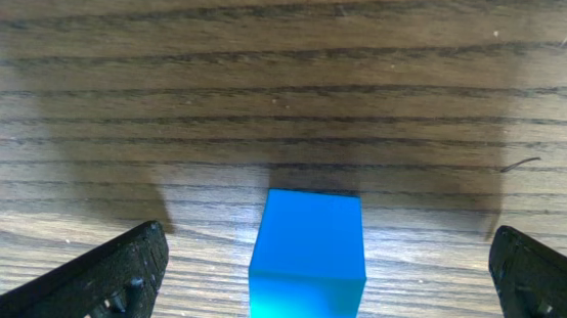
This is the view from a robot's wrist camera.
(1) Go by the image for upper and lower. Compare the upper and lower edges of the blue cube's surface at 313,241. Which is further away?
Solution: Upper
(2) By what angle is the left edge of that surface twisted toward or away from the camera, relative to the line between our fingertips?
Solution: 5 degrees toward
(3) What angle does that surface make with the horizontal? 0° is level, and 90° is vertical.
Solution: 86 degrees
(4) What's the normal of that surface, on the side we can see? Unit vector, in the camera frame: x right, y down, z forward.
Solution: [0.03, -0.78, -0.63]
